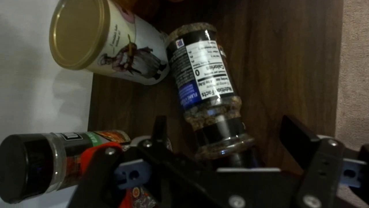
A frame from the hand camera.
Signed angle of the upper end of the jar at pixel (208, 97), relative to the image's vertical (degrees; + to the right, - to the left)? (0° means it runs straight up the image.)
-18
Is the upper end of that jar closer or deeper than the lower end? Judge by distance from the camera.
deeper
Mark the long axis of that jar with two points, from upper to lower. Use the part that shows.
(185, 25) and (231, 170)
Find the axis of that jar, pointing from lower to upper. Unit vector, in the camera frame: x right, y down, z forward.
(-0.29, -0.94, 0.16)
